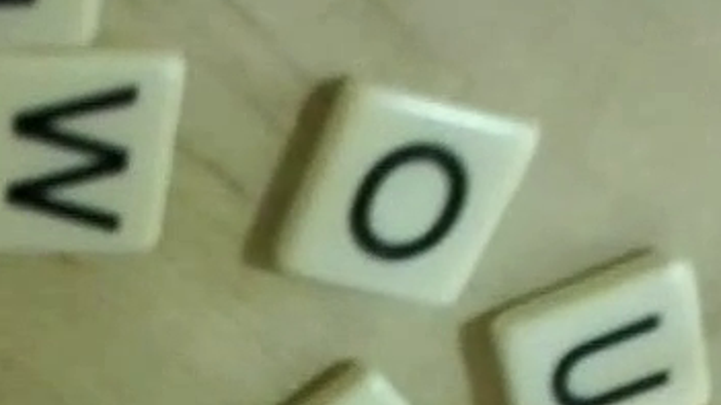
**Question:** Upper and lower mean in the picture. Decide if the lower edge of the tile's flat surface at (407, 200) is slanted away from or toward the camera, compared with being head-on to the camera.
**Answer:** Away

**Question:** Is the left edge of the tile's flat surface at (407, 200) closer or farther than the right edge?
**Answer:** Closer

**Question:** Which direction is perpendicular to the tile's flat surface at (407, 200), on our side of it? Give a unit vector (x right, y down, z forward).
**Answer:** [0.32, 0.37, -0.87]

